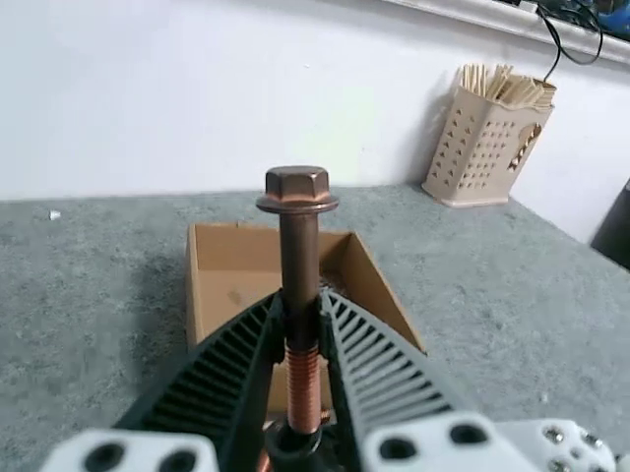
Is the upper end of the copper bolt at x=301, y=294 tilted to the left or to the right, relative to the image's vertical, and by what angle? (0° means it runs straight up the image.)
Left by 1 degree

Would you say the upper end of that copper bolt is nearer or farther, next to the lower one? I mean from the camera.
Nearer

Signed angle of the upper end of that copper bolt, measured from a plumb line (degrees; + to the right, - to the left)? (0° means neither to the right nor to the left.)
-16

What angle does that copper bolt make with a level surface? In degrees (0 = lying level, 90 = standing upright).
71 degrees

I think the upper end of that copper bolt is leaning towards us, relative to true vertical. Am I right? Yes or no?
No

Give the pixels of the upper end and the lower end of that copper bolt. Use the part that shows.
x=299, y=166 and x=303, y=433

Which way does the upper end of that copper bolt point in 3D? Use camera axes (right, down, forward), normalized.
(0.00, -0.95, -0.31)

